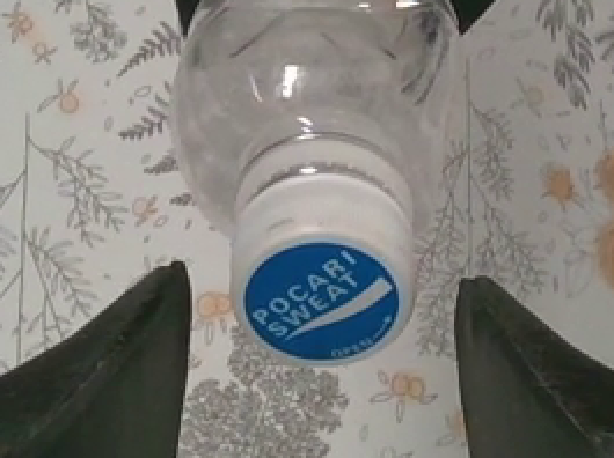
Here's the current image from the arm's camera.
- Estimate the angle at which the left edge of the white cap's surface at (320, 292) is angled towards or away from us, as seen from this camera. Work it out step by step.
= Normal (right, down, forward): (0.04, 0.57, -0.82)
Result: towards by 4 deg
